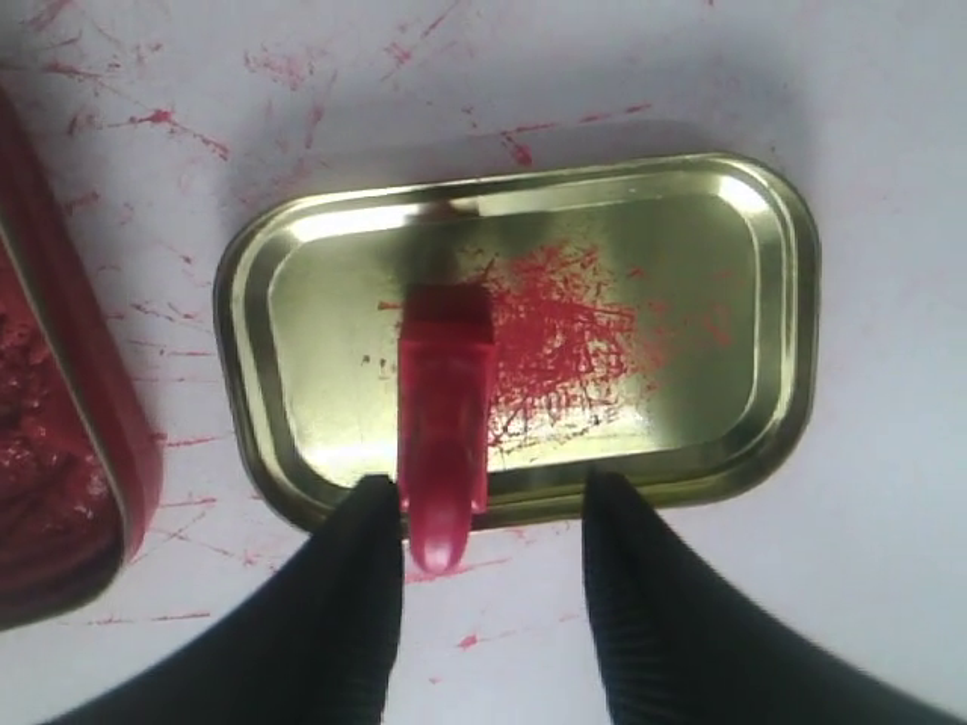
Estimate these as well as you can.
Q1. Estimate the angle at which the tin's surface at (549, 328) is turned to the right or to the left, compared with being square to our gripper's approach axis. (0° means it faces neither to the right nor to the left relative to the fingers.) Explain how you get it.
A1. Normal (right, down, forward): (0.06, 0.34, -0.94)
Fingers: (0.00, -0.39, 0.92)
Result: 3° to the right.

